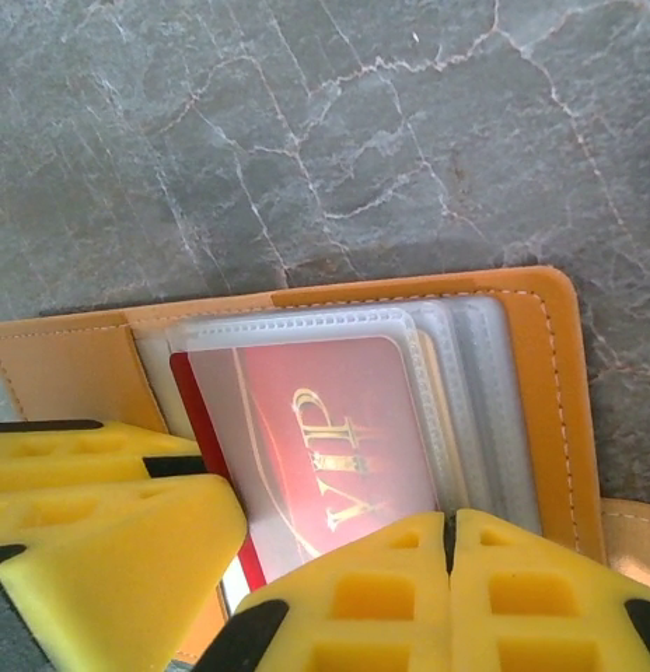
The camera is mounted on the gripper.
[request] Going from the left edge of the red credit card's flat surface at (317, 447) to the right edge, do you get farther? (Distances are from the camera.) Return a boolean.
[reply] False
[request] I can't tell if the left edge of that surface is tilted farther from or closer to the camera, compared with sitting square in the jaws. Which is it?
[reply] Farther.
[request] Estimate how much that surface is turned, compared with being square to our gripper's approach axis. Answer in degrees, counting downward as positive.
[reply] -6
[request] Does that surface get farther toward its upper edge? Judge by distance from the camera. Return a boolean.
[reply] False
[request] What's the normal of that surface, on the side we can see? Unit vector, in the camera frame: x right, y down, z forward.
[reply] x=-0.56, y=0.32, z=-0.76
